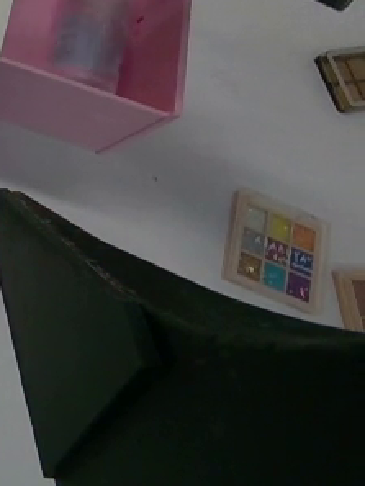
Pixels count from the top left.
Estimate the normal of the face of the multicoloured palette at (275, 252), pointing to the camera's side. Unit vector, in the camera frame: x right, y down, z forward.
x=0.57, y=-0.19, z=-0.80
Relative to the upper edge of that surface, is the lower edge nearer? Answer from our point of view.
yes
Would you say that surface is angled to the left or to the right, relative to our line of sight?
right
